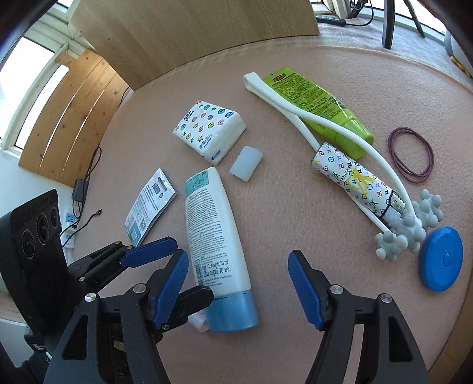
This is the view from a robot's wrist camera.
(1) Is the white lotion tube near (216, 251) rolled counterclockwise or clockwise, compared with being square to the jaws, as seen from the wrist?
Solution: Counterclockwise
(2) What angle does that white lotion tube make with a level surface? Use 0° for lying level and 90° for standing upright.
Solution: 0 deg
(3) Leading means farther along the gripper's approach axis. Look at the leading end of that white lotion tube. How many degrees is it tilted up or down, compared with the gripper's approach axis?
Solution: Up by 51 deg
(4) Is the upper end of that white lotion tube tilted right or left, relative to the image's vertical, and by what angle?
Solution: Left by 14 deg
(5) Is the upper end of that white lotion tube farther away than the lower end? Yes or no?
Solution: Yes
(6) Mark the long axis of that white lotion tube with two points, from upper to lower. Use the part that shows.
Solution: (198, 169) and (239, 330)
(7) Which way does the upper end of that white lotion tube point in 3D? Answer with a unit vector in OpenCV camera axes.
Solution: x=-0.27, y=-0.85, z=0.46
